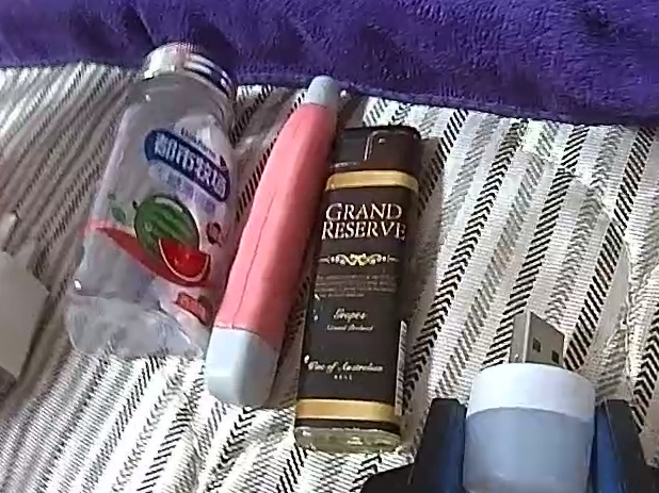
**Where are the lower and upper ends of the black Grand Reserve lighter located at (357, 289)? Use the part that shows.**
(338, 455) and (384, 124)

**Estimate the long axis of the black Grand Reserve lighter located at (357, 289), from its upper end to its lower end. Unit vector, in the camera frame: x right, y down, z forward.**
x=-0.16, y=0.87, z=-0.47

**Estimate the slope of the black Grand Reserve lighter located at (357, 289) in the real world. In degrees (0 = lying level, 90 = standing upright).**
0°.

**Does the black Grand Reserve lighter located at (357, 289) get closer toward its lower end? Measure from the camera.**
Yes.

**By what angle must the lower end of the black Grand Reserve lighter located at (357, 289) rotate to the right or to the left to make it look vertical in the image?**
Turn it to the right by 8°.

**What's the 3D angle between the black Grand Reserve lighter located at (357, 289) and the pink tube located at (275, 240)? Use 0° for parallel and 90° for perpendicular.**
4°.

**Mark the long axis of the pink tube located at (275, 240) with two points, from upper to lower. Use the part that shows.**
(327, 76) and (234, 406)

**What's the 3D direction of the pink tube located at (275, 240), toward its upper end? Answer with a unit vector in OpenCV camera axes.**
x=0.21, y=-0.87, z=0.44

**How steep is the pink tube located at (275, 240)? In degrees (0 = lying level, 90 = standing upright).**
1°.

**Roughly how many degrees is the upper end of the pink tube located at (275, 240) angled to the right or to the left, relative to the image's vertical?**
To the right by 16°.

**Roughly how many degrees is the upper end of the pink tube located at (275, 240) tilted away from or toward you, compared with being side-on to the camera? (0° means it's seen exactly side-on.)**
Away from me by 27°.

